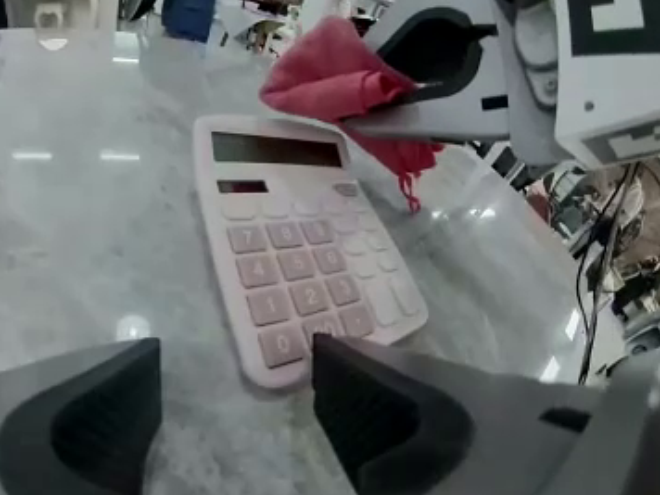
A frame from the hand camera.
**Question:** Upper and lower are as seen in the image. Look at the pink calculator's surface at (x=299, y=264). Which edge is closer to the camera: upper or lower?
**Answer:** lower

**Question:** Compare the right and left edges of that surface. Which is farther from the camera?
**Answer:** right

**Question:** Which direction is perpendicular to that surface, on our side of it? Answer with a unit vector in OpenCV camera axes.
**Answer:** (0.52, -0.50, -0.69)

